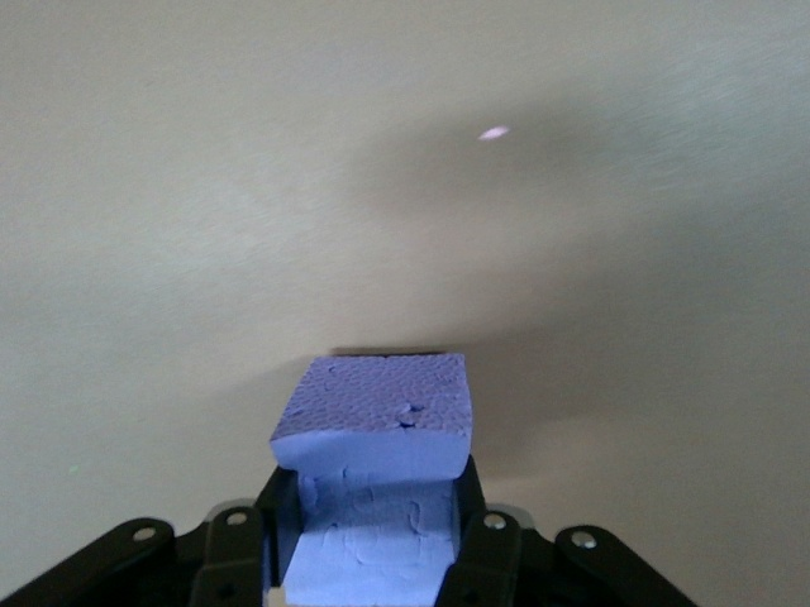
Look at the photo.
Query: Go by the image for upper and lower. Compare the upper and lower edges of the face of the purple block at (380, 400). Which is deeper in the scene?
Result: upper
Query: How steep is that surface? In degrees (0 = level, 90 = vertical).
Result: 88 degrees
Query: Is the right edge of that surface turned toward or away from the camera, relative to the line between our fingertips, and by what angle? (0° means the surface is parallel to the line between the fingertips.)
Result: toward by 1 degree
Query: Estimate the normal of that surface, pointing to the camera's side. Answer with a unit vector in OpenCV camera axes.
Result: (-0.03, -0.97, -0.24)
